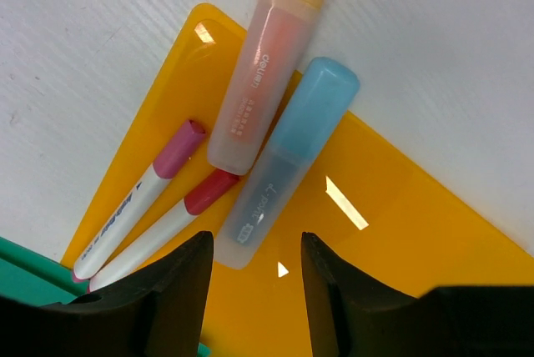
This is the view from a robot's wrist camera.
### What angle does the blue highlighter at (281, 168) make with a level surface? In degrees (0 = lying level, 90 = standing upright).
3°

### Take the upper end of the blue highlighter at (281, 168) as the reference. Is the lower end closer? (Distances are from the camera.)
no

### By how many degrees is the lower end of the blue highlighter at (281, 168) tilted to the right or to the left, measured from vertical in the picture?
left by 30°

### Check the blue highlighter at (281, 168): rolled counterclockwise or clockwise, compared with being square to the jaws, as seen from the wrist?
CW

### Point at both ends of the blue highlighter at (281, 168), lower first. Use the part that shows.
(224, 265) and (342, 65)

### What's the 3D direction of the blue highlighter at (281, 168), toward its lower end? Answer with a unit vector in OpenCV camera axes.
x=-0.46, y=0.80, z=0.39

